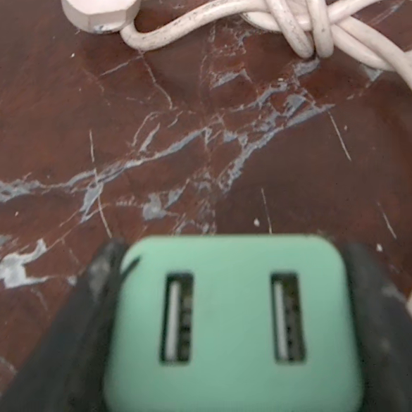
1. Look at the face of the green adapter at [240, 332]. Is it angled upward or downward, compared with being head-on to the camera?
Up
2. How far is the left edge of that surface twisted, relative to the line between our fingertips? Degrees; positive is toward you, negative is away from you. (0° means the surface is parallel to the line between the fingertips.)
-1
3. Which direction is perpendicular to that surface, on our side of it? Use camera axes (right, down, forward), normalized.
x=-0.04, y=-0.44, z=-0.90
